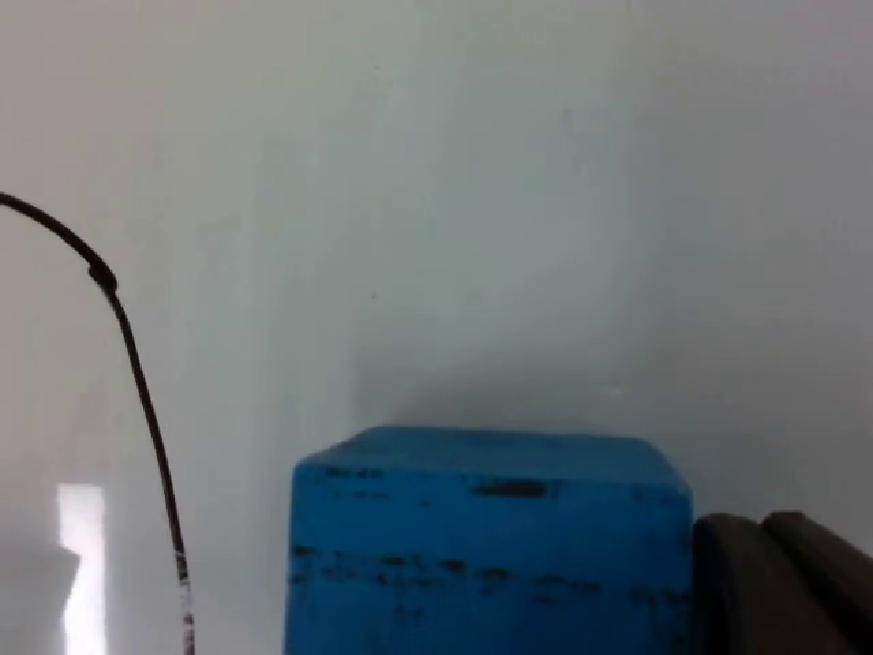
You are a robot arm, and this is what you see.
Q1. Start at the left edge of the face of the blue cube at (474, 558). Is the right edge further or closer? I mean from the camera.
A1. Closer.

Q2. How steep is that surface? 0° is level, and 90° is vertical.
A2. 4°.

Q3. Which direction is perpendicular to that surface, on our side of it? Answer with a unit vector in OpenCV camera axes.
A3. (-0.19, -0.13, -0.97)

